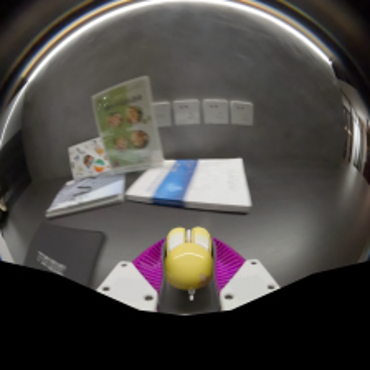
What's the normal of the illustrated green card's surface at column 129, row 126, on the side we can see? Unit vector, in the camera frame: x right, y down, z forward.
[-0.02, 0.51, -0.86]
